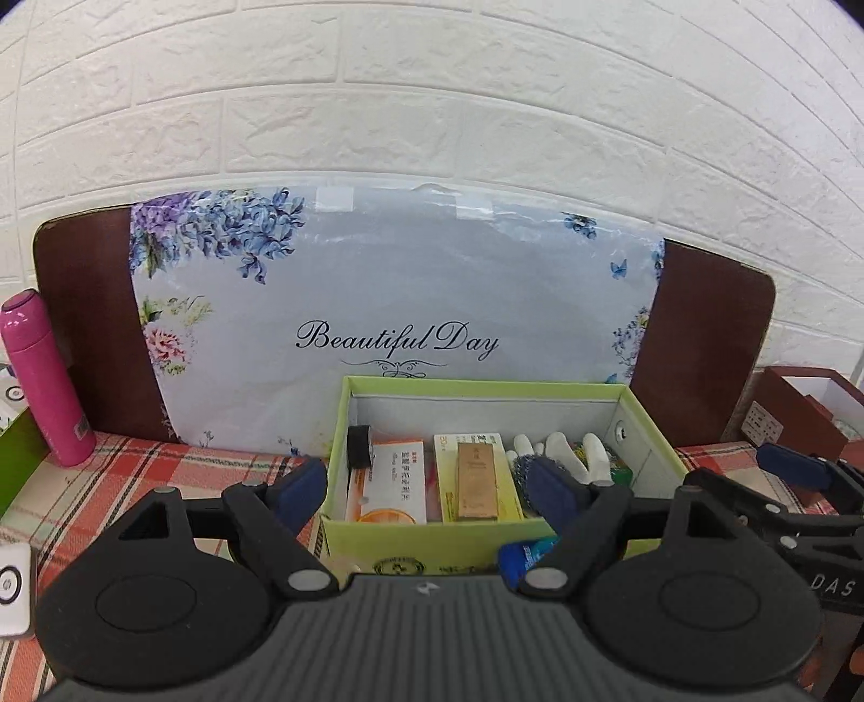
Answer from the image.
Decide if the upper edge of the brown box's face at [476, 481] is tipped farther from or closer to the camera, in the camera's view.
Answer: farther
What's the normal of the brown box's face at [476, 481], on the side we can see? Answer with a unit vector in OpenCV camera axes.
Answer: [0.01, -0.86, -0.51]
